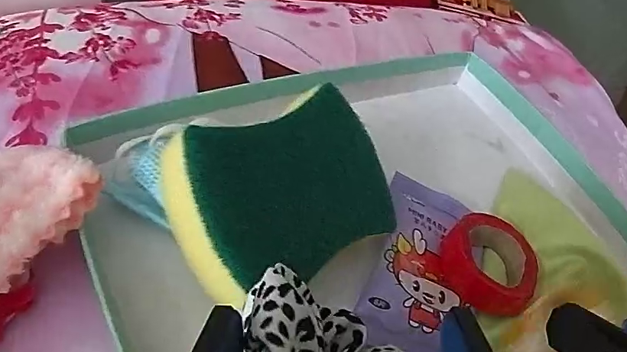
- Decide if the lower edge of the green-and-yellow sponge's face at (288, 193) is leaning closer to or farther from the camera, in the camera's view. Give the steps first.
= Normal (right, down, forward): (0.66, -0.20, -0.73)
Result: closer
